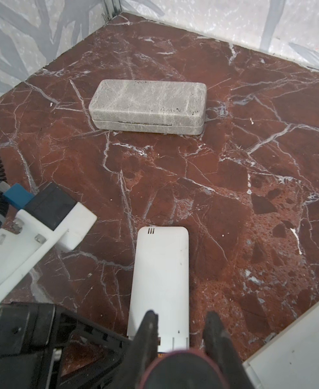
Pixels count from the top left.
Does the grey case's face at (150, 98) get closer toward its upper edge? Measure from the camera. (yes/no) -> No
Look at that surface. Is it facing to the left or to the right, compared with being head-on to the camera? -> Left
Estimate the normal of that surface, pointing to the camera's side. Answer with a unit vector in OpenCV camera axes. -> (-0.14, -0.50, -0.86)
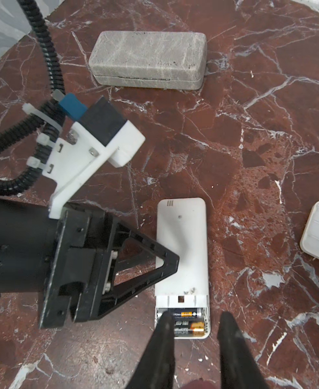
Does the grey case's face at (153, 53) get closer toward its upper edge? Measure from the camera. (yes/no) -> No
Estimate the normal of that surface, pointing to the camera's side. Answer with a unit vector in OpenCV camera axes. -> (-0.25, -0.34, -0.91)
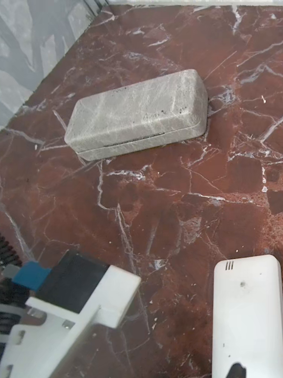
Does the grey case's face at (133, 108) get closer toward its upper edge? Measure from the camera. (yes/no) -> No
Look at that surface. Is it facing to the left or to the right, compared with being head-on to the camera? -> Left
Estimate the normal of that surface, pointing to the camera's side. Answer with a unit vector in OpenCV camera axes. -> (-0.58, -0.49, -0.66)
